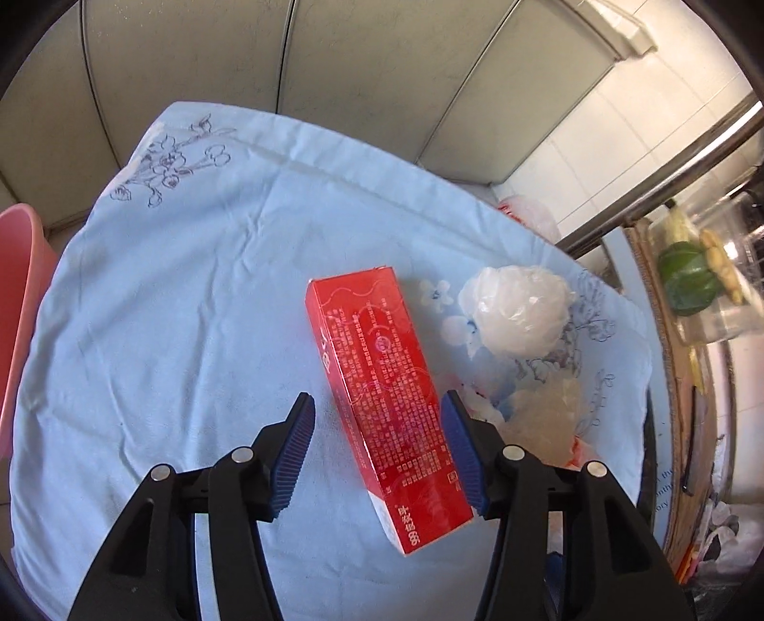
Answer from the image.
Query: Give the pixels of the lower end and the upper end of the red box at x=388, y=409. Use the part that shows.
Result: x=433, y=545 and x=346, y=270
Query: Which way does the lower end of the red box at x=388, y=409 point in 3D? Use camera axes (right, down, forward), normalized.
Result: [0.29, 0.93, -0.21]
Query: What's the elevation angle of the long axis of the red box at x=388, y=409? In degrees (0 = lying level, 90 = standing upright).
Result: 1°
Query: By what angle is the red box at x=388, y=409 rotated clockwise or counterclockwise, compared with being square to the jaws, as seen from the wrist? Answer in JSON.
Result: {"direction": "counterclockwise", "degrees": 19}
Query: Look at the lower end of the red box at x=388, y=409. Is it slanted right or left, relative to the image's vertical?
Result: Right
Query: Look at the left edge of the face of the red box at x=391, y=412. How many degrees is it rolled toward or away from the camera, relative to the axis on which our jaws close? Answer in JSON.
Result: {"direction": "toward", "degrees": 16}
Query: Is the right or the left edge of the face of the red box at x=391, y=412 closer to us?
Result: Left
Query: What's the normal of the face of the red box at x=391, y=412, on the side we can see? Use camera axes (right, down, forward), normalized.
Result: [0.29, -0.30, -0.91]
